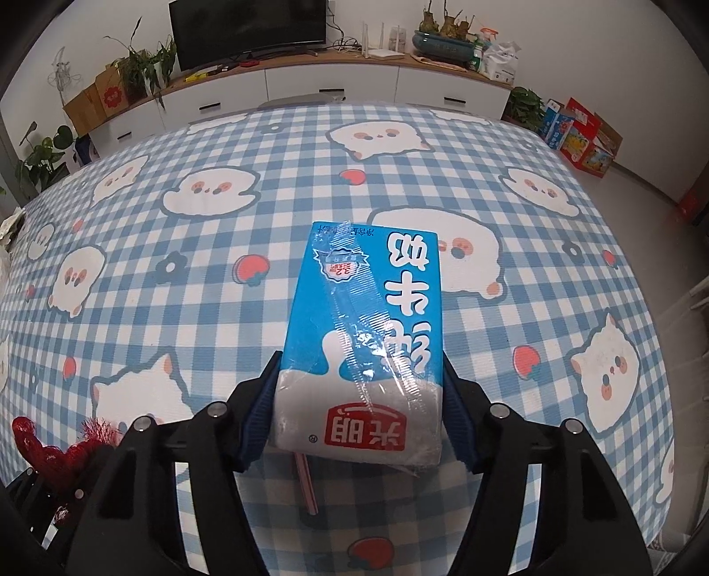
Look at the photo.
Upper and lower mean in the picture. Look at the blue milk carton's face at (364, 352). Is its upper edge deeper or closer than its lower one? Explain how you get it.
Normal (right, down, forward): x=0.01, y=-0.49, z=-0.87
Result: deeper
